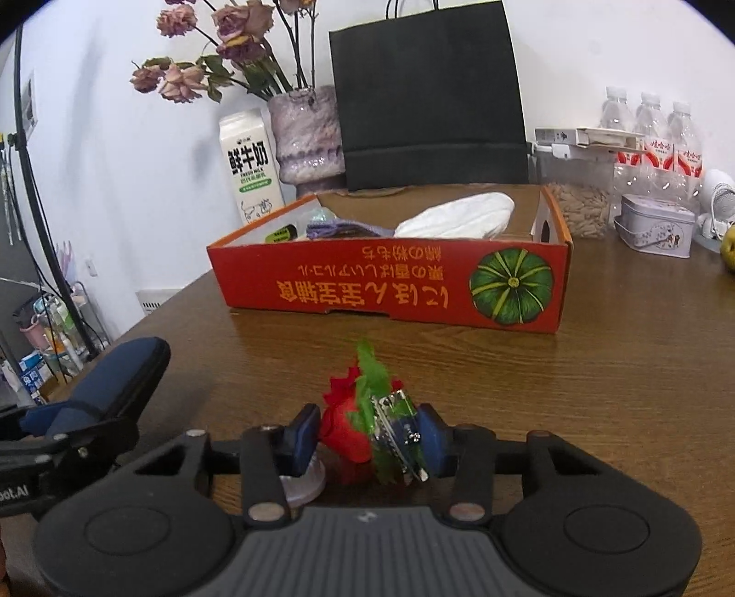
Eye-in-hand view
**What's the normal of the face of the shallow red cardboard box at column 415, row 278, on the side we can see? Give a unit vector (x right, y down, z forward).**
[-0.38, 0.51, -0.77]

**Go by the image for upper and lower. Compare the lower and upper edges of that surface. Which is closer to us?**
the upper edge

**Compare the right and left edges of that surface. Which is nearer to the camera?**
the right edge

